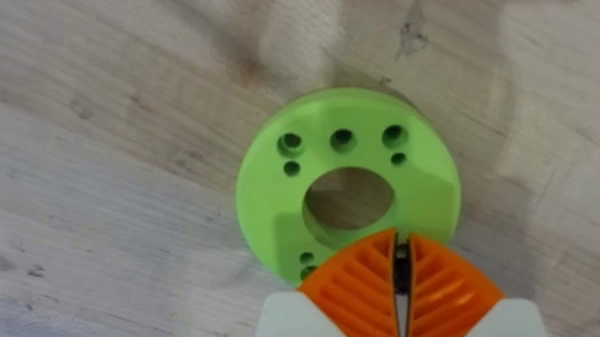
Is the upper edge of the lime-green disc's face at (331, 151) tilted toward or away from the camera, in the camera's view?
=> toward the camera
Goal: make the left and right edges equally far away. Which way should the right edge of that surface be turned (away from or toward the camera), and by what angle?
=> 0 deg
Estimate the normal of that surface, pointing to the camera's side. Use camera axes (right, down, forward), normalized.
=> (-0.05, 0.38, -0.92)
